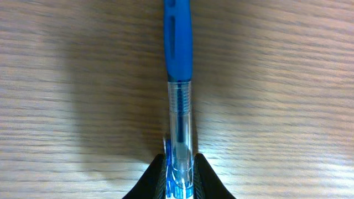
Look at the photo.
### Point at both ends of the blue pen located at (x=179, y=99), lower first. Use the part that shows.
(x=179, y=198) and (x=179, y=0)

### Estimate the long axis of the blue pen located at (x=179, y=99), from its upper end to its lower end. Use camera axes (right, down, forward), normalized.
x=0.01, y=0.96, z=0.28

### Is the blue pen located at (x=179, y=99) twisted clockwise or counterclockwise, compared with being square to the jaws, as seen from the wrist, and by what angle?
1 deg counterclockwise

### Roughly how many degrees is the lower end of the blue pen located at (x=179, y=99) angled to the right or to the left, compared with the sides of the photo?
0 deg

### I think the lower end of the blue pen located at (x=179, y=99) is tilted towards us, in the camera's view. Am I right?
no

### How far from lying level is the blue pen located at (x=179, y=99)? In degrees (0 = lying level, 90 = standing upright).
1 deg

